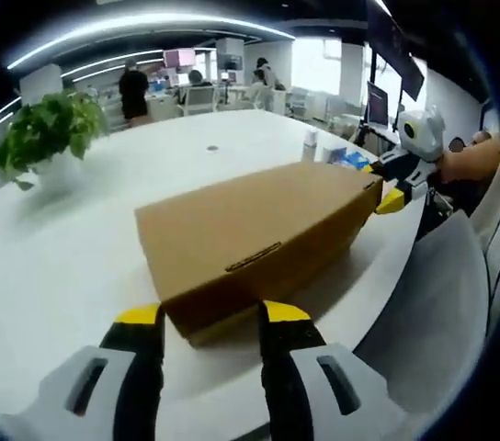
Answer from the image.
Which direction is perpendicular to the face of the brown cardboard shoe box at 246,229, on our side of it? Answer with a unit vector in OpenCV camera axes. (-0.05, -0.86, -0.51)
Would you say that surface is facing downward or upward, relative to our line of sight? up
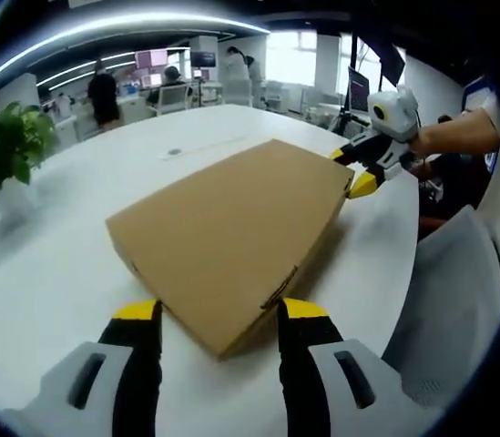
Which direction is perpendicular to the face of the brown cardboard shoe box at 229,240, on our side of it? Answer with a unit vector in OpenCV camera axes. (0.11, -0.73, -0.68)
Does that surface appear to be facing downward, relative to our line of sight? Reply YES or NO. NO
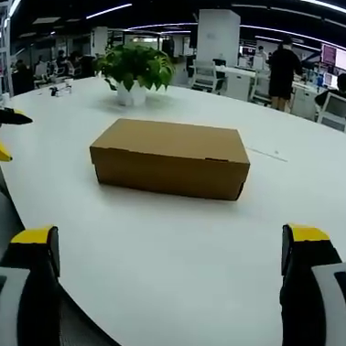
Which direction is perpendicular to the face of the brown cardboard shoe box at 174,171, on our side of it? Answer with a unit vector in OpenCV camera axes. (-0.14, 0.60, -0.79)
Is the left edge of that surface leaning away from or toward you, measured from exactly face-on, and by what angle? away by 9 deg
